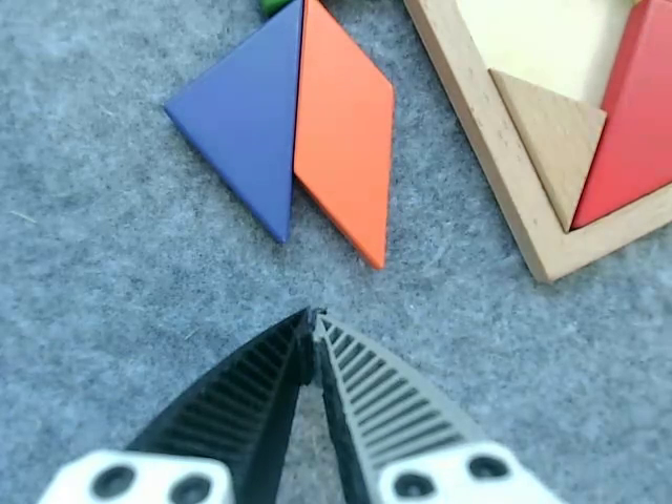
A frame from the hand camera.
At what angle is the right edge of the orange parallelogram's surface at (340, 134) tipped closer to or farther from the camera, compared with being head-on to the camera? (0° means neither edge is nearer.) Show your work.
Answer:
Normal (right, down, forward): [0.09, -0.04, -0.99]
Result: Farther by 6 deg.
